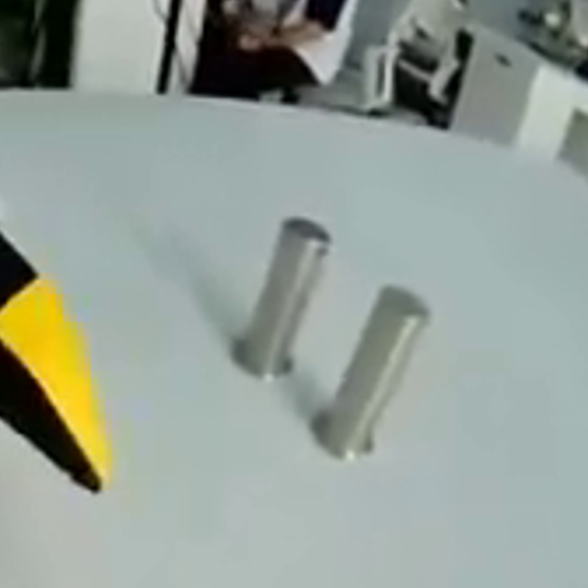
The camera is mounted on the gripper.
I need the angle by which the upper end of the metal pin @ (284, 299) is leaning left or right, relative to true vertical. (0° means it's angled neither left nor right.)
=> right by 1°
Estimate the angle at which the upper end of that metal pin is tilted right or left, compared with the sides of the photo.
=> right by 19°
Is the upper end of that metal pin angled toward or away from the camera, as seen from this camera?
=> toward
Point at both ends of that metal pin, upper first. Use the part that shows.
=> (310, 220) and (255, 377)
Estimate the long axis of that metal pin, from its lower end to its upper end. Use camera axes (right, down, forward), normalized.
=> [0.33, -0.84, -0.44]
